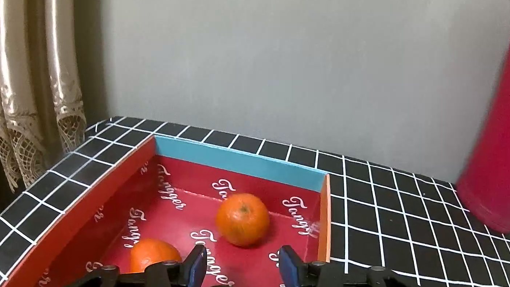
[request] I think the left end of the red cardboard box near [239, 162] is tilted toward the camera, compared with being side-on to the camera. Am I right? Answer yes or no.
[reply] No.
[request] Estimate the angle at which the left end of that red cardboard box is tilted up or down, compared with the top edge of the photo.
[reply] 13 degrees up.
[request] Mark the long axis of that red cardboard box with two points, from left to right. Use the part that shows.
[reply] [154, 142] and [324, 183]
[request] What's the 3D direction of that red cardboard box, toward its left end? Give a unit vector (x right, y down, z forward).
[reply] (-0.96, -0.22, 0.16)
